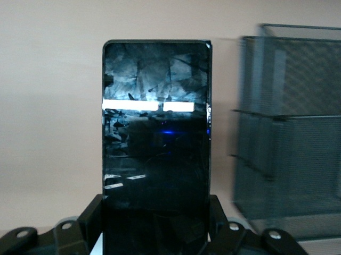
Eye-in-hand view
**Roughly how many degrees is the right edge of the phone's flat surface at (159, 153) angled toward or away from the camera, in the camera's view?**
6 degrees toward the camera.

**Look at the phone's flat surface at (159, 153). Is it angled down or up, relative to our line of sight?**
Down.

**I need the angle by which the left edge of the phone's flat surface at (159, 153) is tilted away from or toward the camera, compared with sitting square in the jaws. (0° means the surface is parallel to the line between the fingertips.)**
2 degrees away from the camera.

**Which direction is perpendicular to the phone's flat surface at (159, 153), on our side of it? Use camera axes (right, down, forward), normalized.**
[-0.04, 0.07, -1.00]

